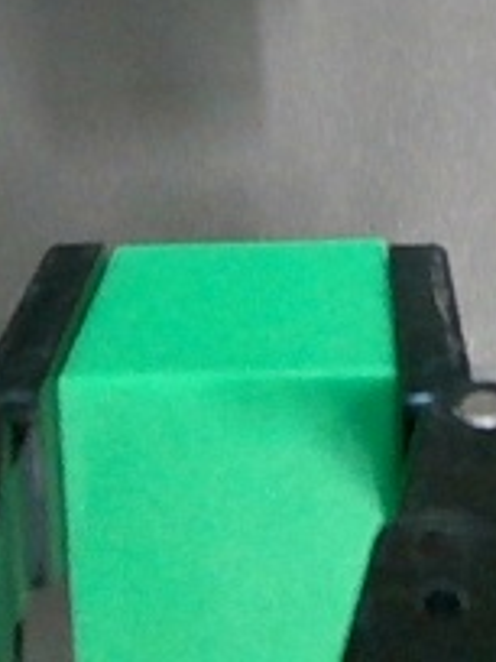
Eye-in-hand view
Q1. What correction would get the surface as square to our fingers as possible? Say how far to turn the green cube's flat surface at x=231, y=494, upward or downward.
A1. turn it 1° up

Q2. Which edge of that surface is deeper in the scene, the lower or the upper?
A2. lower

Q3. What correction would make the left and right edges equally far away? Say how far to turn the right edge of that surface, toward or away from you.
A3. 0°

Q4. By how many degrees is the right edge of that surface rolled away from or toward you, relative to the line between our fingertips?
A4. 4° away

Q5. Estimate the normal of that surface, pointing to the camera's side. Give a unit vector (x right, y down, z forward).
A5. x=0.01, y=0.42, z=-0.91

